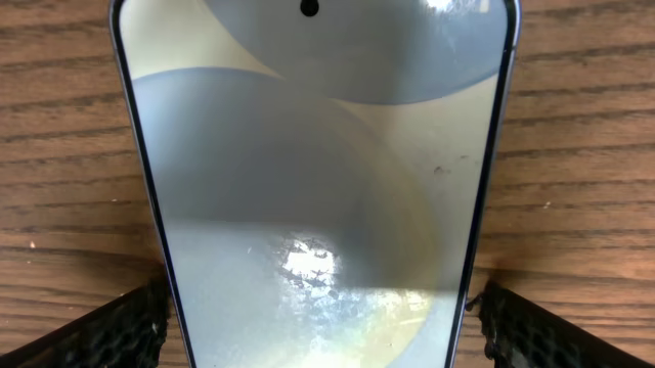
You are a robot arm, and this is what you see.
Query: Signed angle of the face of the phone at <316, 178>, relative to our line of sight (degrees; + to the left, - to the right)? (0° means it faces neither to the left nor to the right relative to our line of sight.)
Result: 3
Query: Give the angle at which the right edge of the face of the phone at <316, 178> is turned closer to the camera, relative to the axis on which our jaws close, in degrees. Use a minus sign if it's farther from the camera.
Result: 1
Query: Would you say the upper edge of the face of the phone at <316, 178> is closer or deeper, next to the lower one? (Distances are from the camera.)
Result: Closer
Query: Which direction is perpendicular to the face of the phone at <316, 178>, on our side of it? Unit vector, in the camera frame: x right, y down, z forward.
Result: [-0.03, 0.39, -0.92]
